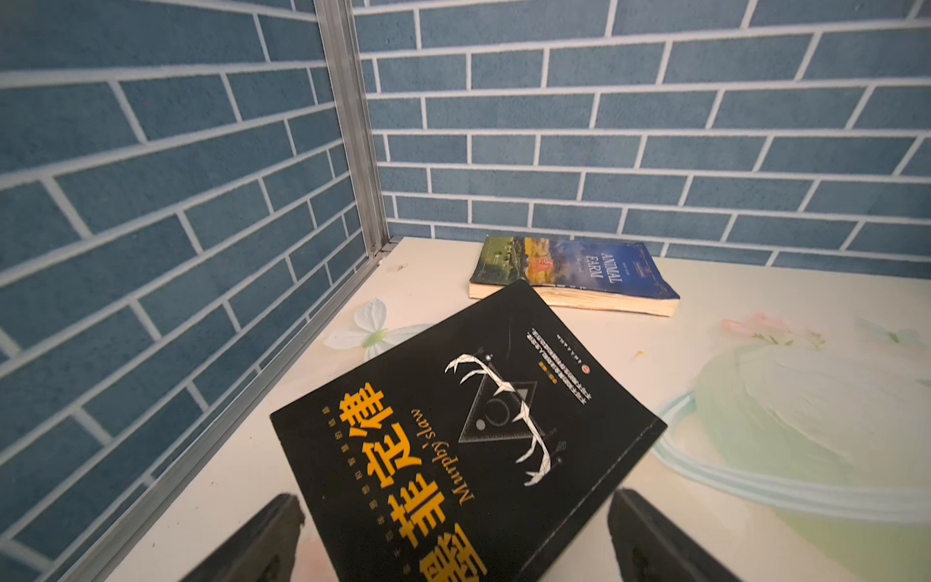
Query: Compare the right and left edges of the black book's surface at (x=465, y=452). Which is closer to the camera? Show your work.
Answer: Normal (right, down, forward): [0.23, -0.64, -0.74]
Result: left
